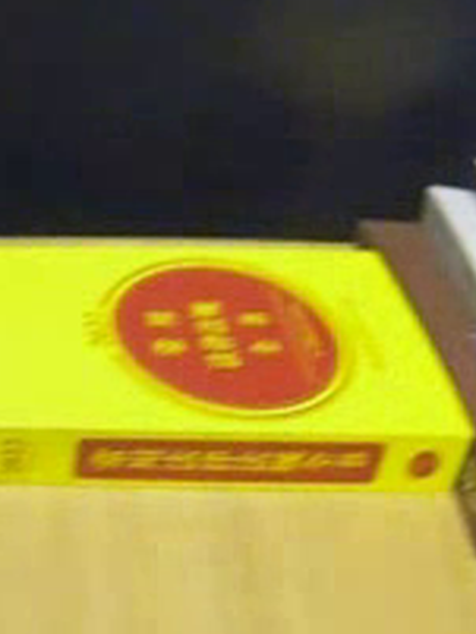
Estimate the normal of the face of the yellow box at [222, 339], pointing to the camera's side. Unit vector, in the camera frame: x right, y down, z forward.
[0.14, -0.83, -0.54]
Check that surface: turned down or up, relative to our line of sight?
Up.
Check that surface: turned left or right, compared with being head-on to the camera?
Right.
